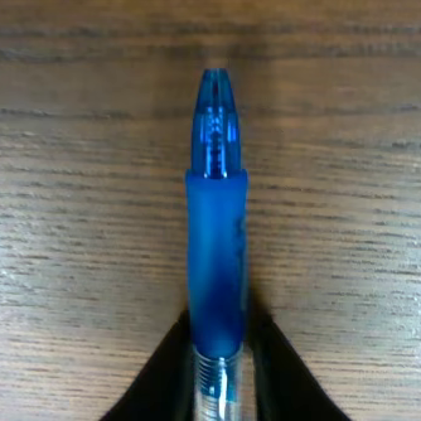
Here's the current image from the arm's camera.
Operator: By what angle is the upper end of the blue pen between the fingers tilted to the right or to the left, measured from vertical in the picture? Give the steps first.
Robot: Ends: upper (x=215, y=69); lower (x=220, y=419)
Result: left by 1°
